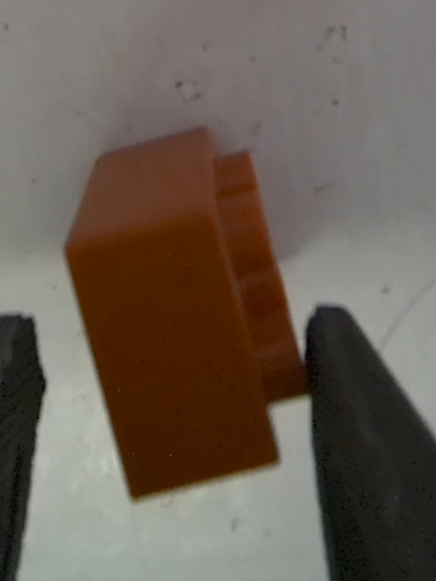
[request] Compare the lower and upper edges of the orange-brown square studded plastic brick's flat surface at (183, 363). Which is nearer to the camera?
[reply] Upper.
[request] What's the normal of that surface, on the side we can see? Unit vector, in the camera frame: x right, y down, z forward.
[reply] x=0.04, y=0.45, z=-0.89
